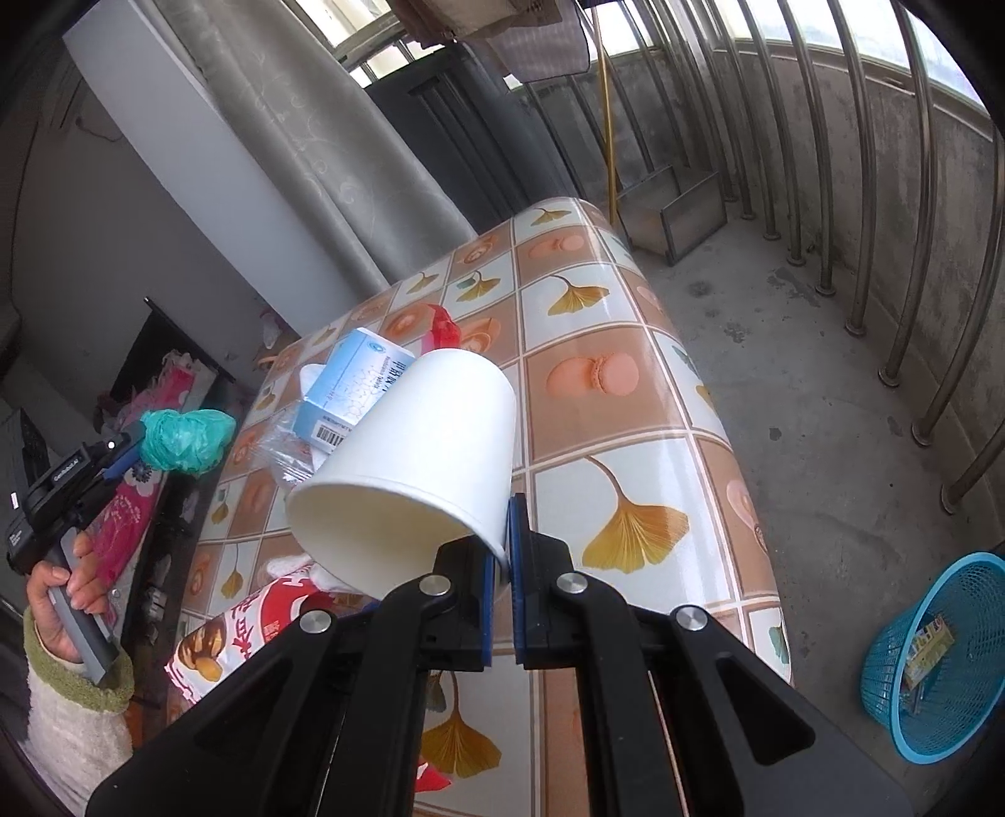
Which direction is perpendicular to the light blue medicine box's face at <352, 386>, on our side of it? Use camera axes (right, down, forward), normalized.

(0.56, -0.74, -0.38)

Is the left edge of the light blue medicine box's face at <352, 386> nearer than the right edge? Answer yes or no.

yes

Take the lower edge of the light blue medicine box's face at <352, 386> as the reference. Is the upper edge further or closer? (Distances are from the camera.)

further

